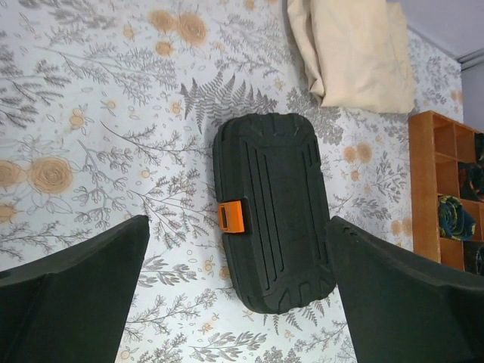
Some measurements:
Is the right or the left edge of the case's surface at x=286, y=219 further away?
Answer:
Right.
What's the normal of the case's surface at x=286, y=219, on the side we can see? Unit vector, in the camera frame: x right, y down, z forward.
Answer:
(0.46, -0.13, -0.88)
